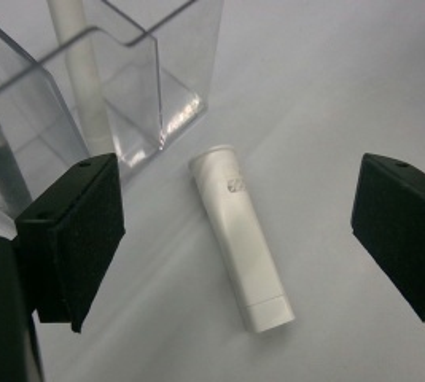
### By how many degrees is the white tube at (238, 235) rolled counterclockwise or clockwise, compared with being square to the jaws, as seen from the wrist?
Counterclockwise by 23°

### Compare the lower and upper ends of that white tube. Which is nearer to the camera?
Lower

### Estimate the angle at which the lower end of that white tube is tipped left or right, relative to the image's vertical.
Right by 20°

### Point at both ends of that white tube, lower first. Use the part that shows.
(272, 327) and (207, 149)

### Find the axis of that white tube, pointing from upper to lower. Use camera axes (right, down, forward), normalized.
(0.32, 0.90, -0.29)

